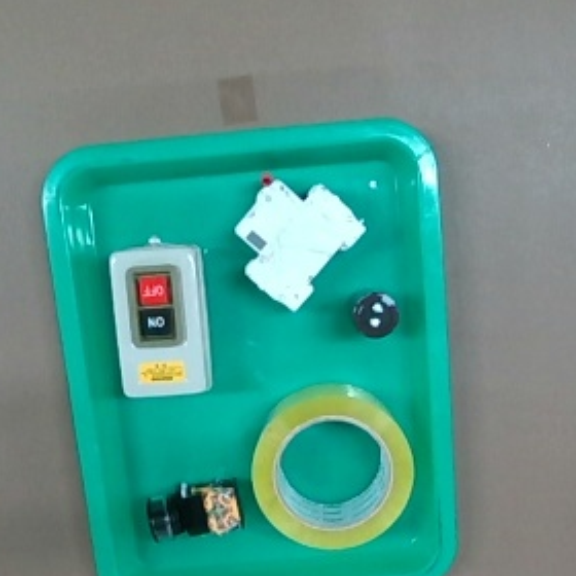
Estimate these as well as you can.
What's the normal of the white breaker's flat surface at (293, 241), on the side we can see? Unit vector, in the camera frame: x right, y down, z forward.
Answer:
(-0.02, 0.03, -1.00)
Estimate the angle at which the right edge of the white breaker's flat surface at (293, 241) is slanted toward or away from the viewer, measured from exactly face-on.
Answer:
Toward the viewer by 1 degree
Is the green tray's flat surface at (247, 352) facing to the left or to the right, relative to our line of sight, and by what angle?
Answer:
To the left by 3 degrees
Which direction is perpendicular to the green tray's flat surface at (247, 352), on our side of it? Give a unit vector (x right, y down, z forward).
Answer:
(0.00, 0.06, -1.00)
